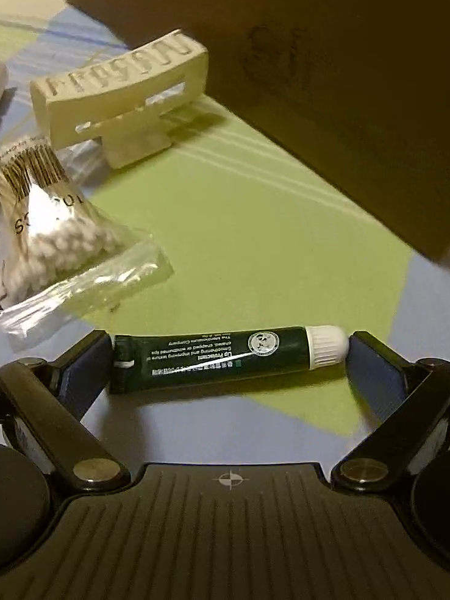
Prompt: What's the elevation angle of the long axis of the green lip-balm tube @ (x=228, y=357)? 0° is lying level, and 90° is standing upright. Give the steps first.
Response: Ends: right (x=348, y=340); left (x=107, y=368)
Axis, left to right (right, down, forward): (0.99, -0.12, -0.01)
Up: (0.00, -0.43, -0.90)
Result: 3°

